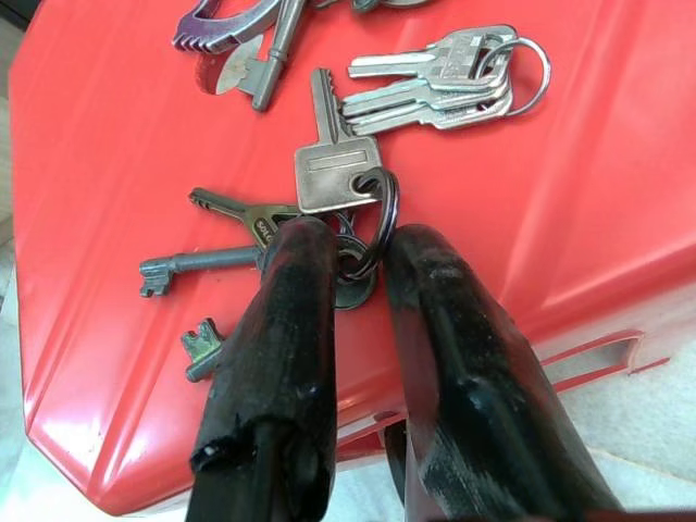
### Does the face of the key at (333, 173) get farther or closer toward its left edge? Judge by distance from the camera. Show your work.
Normal (right, down, forward): x=-0.31, y=-0.39, z=-0.87
Result: farther

